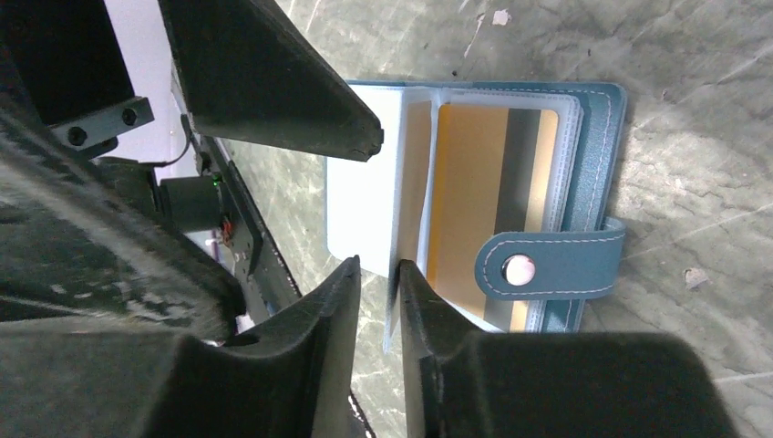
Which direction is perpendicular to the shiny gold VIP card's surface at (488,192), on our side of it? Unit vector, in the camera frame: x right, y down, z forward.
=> [-0.74, 0.15, -0.66]
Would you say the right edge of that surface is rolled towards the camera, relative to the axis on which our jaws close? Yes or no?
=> Yes.
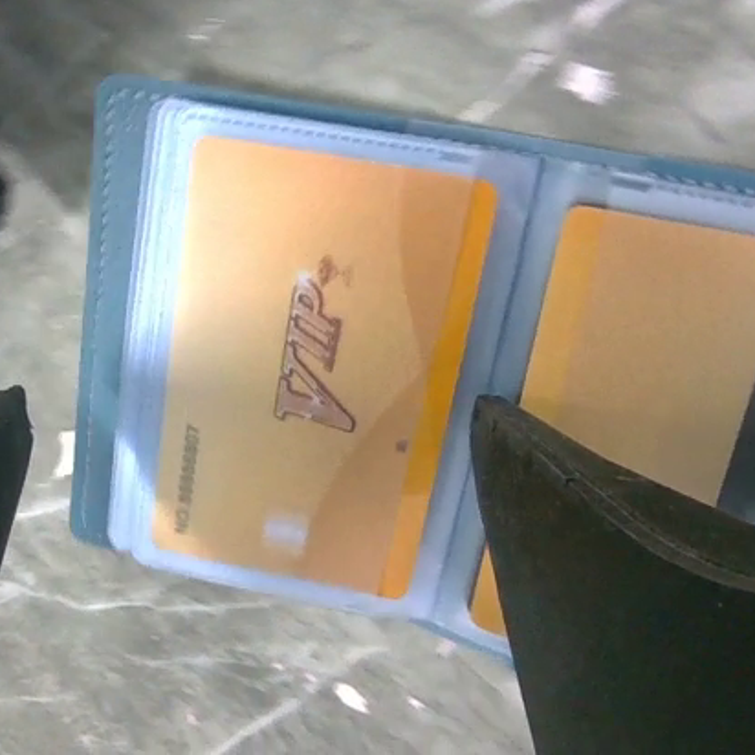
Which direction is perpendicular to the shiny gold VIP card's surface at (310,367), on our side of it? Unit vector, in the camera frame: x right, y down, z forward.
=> [-0.11, 0.35, -0.93]
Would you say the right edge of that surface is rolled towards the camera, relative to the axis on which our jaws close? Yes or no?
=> Yes.
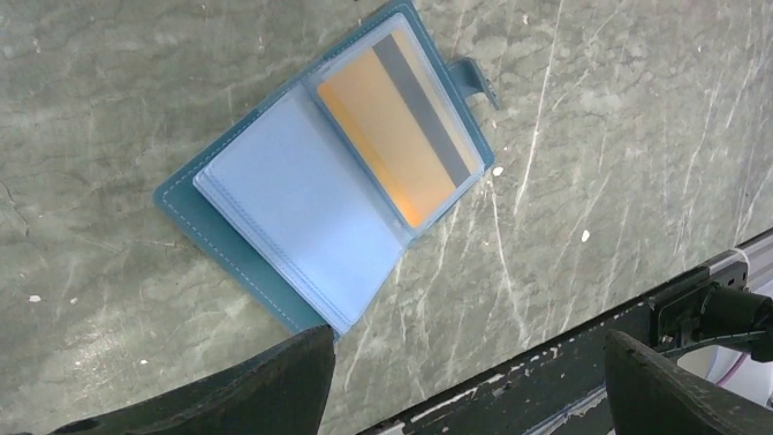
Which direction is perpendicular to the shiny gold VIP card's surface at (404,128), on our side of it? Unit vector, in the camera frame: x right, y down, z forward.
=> [0.50, 0.10, -0.86]
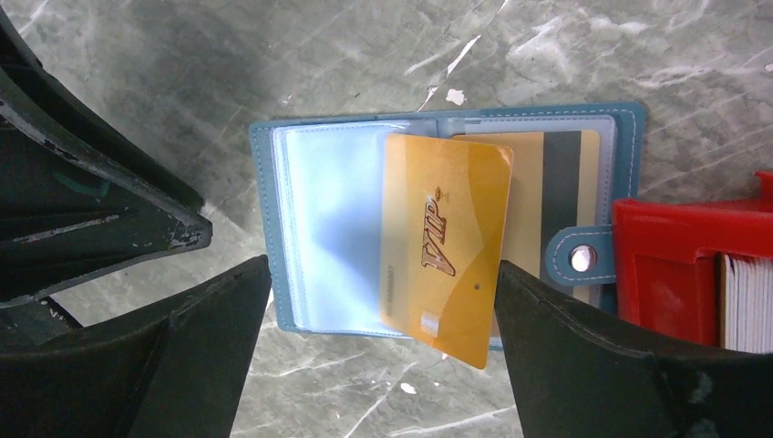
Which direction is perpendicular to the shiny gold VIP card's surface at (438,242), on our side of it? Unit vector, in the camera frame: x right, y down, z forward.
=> [-0.60, 0.18, -0.78]
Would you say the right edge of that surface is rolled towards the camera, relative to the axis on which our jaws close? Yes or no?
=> Yes.
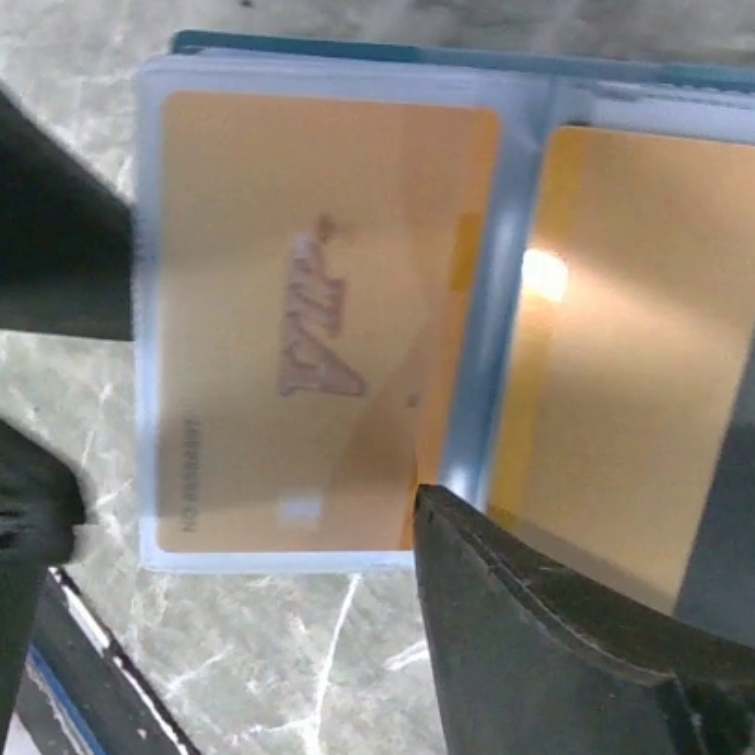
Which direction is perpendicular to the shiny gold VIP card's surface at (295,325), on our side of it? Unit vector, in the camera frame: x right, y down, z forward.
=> [0.26, 0.39, -0.88]
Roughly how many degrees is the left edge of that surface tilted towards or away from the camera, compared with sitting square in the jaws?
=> 8 deg towards.
